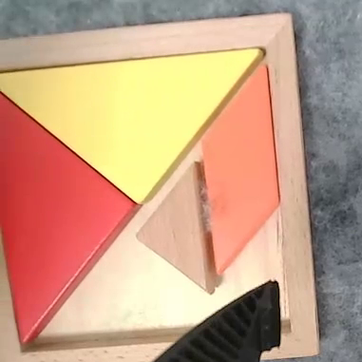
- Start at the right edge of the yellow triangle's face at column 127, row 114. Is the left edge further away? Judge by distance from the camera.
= yes
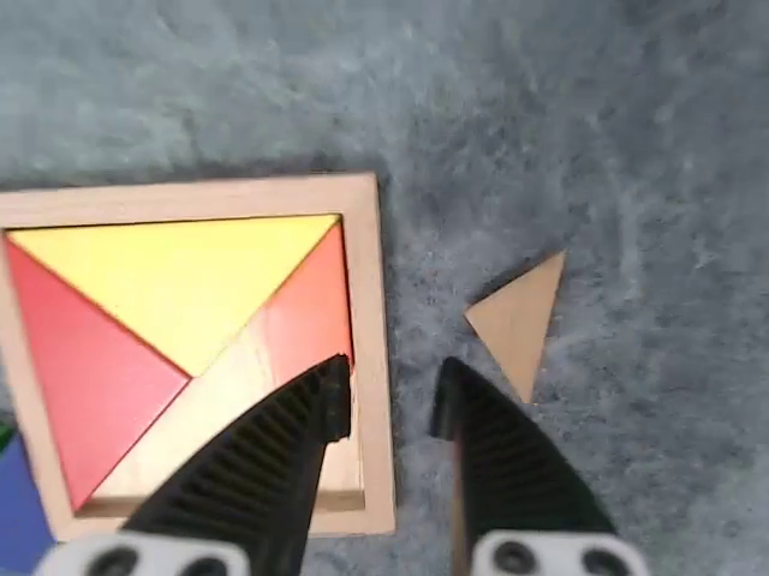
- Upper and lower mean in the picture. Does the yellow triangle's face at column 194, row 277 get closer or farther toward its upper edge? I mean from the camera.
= closer
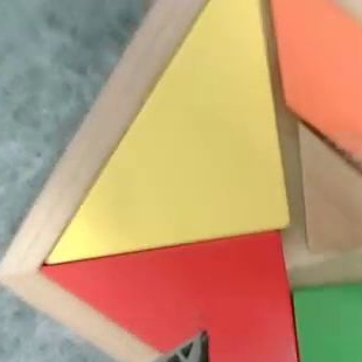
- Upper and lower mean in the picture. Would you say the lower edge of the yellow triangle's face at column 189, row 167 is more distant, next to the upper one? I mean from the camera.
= yes
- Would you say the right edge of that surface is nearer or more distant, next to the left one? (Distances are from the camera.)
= nearer
